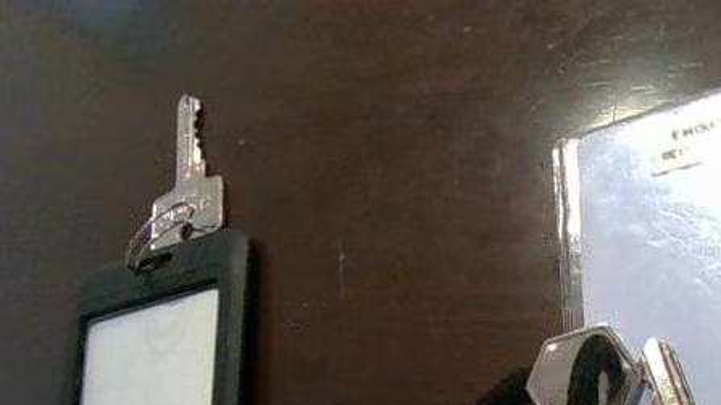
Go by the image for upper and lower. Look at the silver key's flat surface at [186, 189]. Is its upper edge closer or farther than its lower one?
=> farther
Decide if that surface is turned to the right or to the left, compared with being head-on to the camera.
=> left
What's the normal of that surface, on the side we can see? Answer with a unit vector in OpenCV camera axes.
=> (-0.55, -0.46, -0.70)
